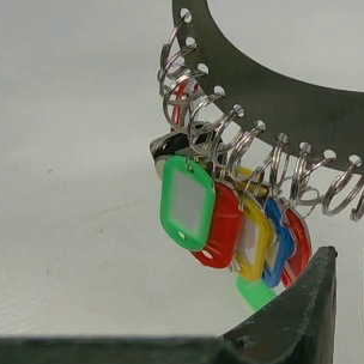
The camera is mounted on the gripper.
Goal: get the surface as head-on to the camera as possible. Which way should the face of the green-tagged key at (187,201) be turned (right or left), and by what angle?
Turn it 42° right.
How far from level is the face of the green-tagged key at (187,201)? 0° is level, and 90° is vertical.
67°.
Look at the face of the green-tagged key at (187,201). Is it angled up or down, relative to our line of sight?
Down.
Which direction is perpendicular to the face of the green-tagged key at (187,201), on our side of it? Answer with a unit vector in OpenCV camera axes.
[-0.63, 0.34, -0.69]
